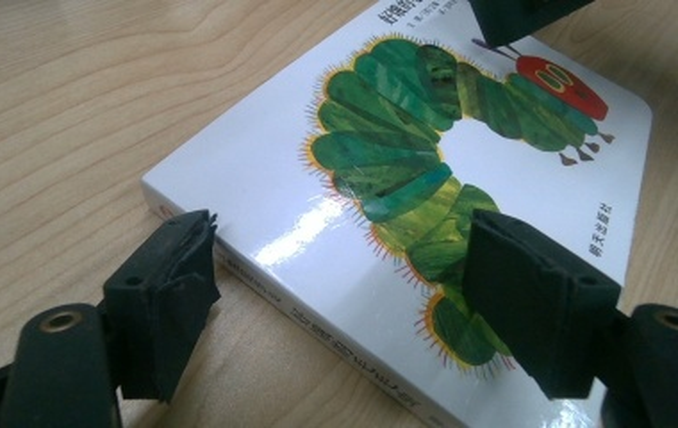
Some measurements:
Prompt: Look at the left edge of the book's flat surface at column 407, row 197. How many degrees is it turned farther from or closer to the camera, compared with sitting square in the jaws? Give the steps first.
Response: Normal (right, down, forward): (0.28, -0.51, -0.82)
Line between the fingertips: (1.00, 0.00, 0.10)
Result: closer by 11°

